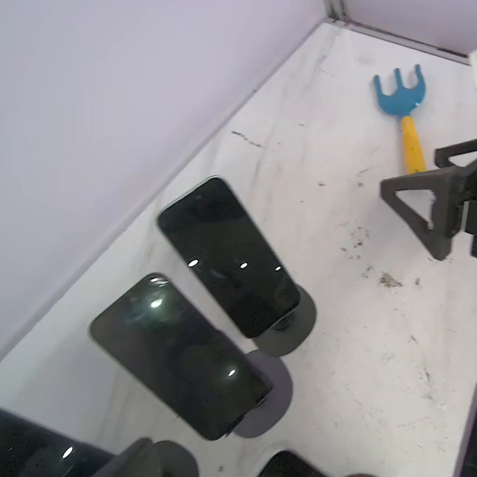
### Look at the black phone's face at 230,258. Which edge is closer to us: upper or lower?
The upper edge.

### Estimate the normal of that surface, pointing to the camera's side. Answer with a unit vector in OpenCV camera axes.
(0.09, 0.21, -0.97)

